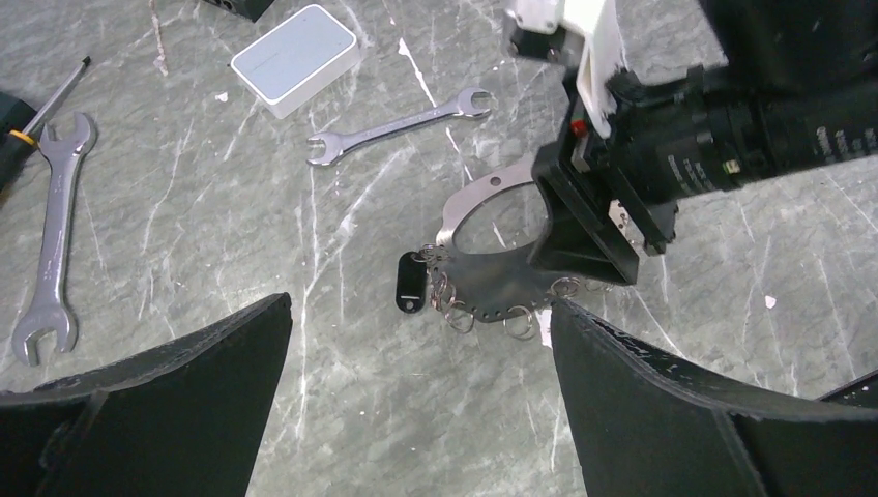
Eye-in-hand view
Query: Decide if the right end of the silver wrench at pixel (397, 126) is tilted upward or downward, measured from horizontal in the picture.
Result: Upward
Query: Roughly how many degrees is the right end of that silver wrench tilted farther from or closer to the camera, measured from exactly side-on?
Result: Farther from the camera by 6°
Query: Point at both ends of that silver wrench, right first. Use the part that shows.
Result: (490, 96) and (305, 156)
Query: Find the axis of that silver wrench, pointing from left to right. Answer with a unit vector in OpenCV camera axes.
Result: x=0.94, y=-0.33, z=0.11
